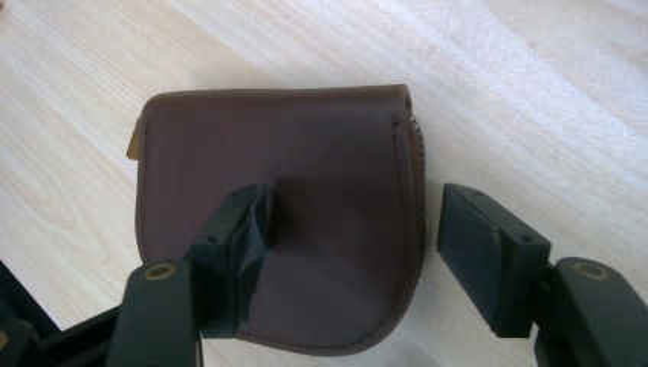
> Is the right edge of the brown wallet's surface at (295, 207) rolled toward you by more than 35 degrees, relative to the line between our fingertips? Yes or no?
No
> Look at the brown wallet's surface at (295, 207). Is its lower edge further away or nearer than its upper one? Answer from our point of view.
Further away
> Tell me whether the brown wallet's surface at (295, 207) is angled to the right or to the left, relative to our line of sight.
Left
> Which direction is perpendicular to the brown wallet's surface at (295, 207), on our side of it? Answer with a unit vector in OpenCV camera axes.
[-0.32, 0.09, -0.94]
